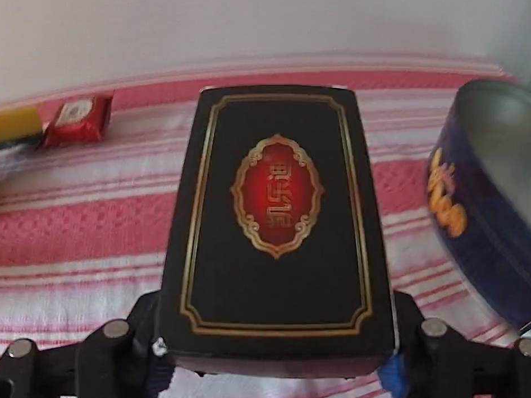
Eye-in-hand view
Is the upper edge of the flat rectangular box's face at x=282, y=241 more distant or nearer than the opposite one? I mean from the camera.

More distant

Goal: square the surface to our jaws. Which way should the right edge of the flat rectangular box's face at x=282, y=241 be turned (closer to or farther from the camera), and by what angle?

Turn it 1 degree farther from the camera

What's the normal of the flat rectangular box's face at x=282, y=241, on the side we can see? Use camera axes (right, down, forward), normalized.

x=-0.02, y=-0.49, z=-0.87

